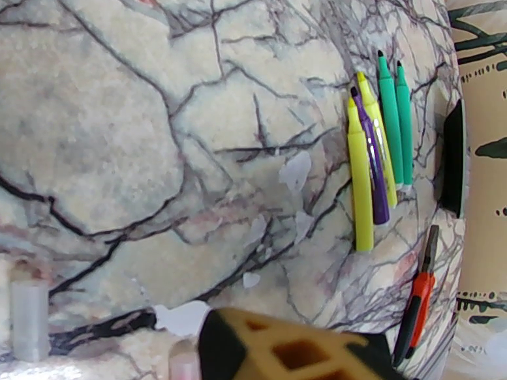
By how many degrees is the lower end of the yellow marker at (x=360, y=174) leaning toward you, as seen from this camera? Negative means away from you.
-12
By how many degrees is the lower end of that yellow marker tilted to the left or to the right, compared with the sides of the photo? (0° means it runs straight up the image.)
To the right by 5°
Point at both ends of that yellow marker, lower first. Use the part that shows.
(x=363, y=251) and (x=350, y=97)
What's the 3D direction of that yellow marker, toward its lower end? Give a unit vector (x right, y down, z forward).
(0.15, 0.97, 0.20)
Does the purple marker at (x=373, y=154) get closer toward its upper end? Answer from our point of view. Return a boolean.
True
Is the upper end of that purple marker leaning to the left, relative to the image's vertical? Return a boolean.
True
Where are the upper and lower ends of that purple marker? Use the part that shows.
(x=356, y=86) and (x=383, y=223)
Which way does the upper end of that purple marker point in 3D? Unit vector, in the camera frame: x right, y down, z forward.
(-0.29, -0.90, -0.32)
